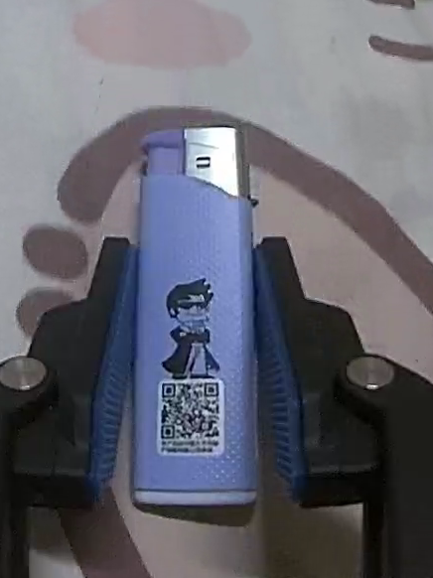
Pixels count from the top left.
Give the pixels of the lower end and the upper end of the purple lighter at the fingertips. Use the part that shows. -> x=197, y=506 and x=196, y=127
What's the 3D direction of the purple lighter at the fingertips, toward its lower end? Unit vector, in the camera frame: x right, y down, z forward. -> (0.02, 0.95, -0.31)
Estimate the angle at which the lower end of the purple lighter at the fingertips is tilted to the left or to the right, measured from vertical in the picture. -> 0°
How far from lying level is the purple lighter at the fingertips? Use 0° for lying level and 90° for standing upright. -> 1°
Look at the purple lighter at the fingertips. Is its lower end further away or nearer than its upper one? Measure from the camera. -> Nearer
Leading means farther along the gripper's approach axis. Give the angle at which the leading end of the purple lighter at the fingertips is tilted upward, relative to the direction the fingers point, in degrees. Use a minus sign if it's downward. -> 39
